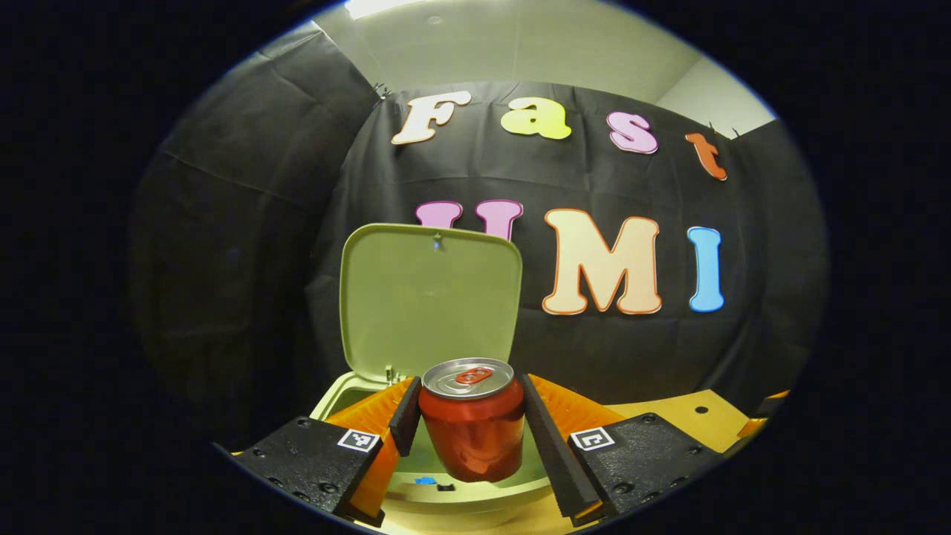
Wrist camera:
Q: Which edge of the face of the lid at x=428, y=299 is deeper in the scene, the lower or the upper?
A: Lower
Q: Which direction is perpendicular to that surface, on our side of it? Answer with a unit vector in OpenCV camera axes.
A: [0.22, 0.13, -0.97]
